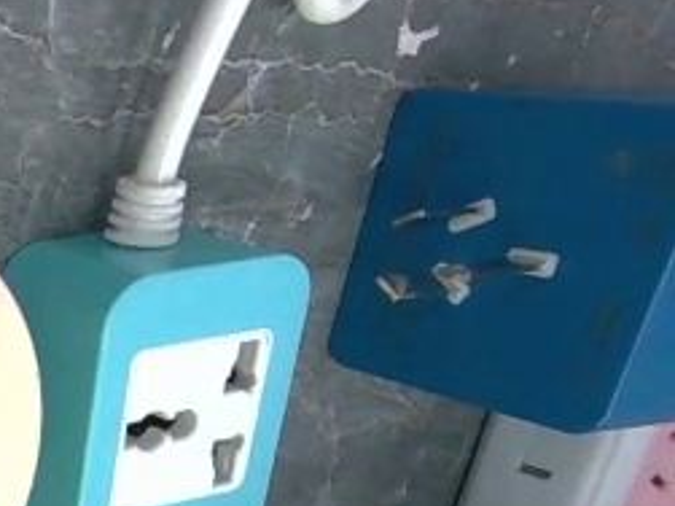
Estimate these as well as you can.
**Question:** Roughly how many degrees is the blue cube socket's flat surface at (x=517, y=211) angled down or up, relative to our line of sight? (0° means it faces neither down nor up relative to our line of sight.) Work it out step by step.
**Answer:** Normal (right, down, forward): (-0.61, -0.03, -0.79)
Result: Up by 3 deg

